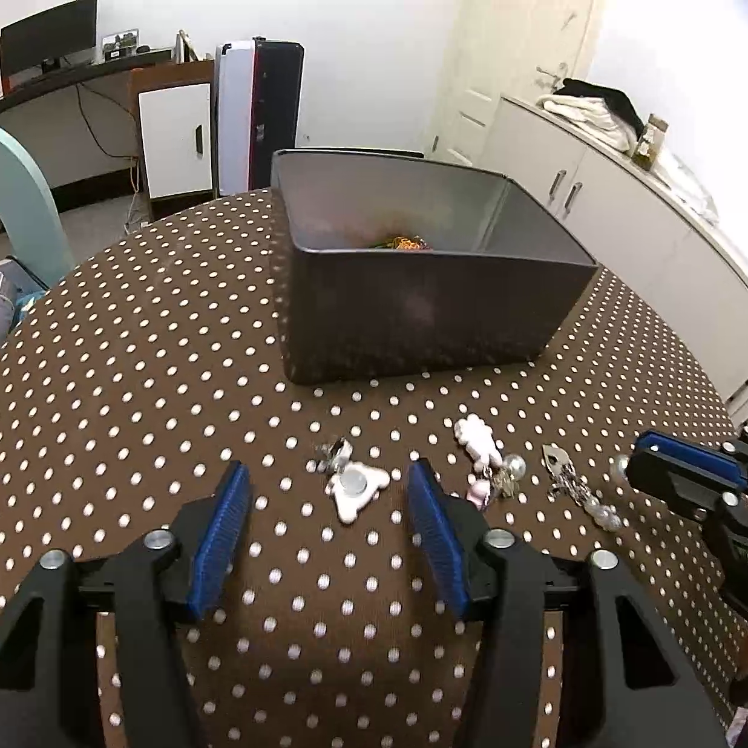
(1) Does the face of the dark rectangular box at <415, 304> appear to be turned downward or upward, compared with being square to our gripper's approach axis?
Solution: Down
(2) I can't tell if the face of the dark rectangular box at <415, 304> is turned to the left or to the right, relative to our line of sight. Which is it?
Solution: Right
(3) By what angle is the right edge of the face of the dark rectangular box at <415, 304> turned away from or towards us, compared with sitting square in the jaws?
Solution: Away by 11°
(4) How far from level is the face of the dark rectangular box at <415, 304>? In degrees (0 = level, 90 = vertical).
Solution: 89°
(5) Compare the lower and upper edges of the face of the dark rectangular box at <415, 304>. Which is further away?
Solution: Lower
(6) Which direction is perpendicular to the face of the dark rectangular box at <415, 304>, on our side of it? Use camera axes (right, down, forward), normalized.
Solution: [0.27, 0.80, -0.54]
